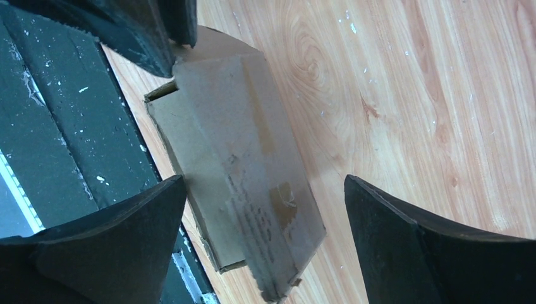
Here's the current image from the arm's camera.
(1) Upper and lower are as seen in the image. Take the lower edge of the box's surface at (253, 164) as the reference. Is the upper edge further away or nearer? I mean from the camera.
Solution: further away
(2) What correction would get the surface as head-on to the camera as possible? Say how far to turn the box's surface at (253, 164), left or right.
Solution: turn it left by 45°
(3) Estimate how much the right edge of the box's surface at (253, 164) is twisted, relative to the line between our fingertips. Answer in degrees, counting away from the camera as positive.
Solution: 48
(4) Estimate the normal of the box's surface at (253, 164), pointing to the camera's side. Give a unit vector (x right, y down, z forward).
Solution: (0.74, -0.16, -0.65)
